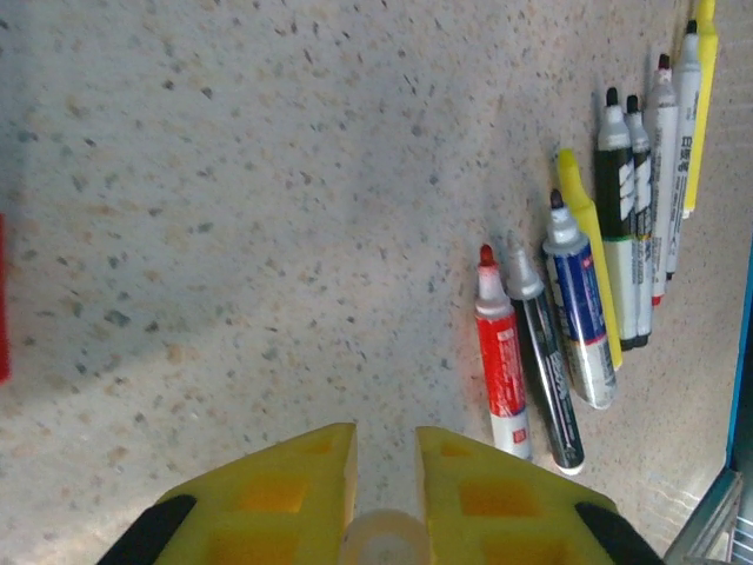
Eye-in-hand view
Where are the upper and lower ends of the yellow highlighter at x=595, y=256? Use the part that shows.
x=565, y=147 and x=625, y=368
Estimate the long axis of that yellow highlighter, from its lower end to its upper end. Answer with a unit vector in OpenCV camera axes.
x=-0.43, y=-0.80, z=-0.42
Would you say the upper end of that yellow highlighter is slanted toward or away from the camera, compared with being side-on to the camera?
toward the camera
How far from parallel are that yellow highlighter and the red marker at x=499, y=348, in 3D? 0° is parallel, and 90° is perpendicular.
15 degrees
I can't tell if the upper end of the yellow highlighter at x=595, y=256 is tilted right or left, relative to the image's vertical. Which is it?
left
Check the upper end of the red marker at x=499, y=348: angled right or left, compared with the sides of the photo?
left
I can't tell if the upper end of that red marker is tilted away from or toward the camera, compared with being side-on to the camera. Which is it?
toward the camera
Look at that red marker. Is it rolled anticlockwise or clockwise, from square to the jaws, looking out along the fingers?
anticlockwise
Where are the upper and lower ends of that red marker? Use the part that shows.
x=484, y=244 and x=515, y=460
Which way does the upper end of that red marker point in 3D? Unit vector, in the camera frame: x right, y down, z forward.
x=-0.22, y=-0.92, z=-0.33
